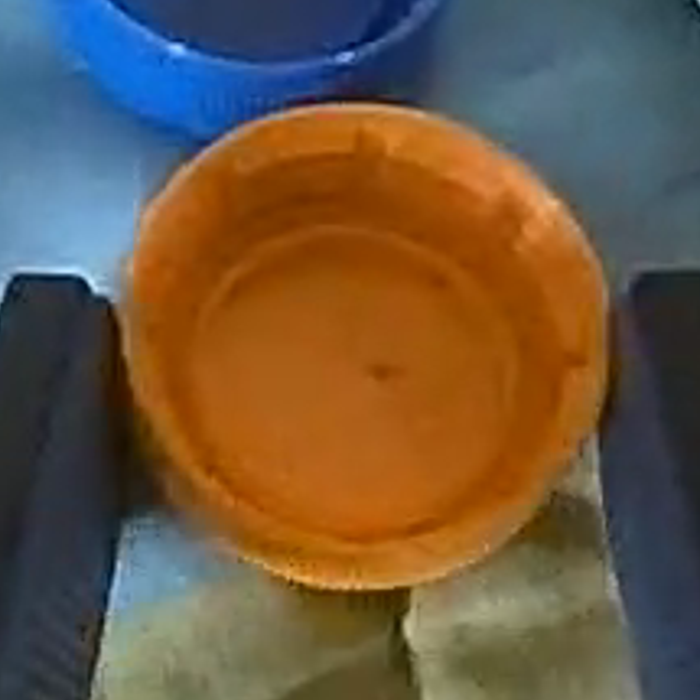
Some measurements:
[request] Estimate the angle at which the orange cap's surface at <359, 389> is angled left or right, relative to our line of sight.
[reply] right by 4 degrees
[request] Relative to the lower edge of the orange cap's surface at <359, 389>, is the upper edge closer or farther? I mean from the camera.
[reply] farther
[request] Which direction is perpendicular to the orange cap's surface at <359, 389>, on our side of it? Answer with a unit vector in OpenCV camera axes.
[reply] [0.06, -0.17, -0.98]
